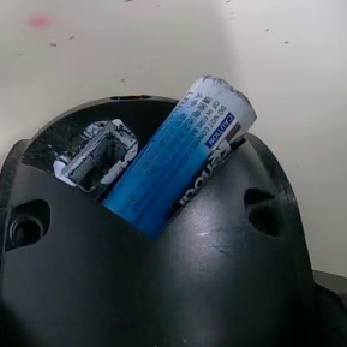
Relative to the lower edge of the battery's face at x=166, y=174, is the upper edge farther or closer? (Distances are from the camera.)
farther

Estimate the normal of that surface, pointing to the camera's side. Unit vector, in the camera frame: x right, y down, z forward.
(0.20, -0.44, -0.88)

